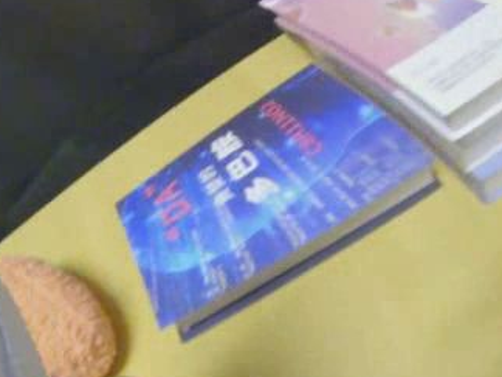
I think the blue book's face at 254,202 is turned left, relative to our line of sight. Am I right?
Yes
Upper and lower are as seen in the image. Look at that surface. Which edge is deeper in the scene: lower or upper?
The upper edge
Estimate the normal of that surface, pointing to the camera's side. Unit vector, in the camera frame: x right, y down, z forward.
x=-0.44, y=-0.54, z=-0.71
